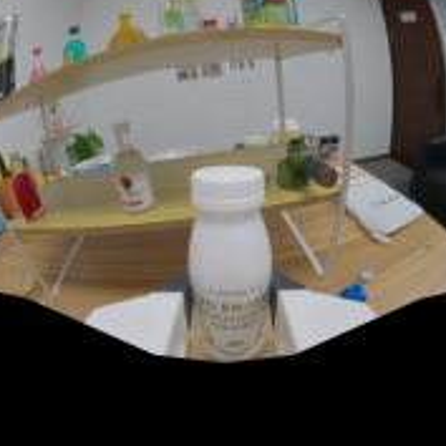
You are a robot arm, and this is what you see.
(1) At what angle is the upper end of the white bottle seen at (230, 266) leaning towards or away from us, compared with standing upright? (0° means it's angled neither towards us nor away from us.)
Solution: 16° away from us.
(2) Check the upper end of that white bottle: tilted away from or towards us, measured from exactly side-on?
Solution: Towards us.
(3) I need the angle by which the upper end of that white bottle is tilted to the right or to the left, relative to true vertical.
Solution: 6° to the right.
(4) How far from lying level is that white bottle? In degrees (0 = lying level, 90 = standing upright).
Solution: 73°.
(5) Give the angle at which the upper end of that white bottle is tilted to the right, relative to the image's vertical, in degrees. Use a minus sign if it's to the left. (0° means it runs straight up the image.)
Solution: -2
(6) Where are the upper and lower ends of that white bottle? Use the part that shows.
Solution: (226, 168) and (232, 359)
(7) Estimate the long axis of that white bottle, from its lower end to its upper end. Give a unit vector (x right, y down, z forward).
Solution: [-0.04, -0.94, -0.34]
